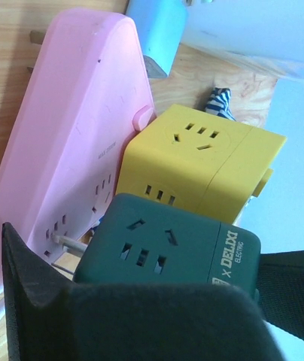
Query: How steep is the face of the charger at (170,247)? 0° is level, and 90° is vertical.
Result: 75°
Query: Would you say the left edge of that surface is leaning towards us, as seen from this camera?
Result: yes
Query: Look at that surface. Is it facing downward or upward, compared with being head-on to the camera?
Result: up
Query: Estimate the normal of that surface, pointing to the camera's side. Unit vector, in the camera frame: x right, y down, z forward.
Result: x=0.21, y=-0.71, z=-0.67
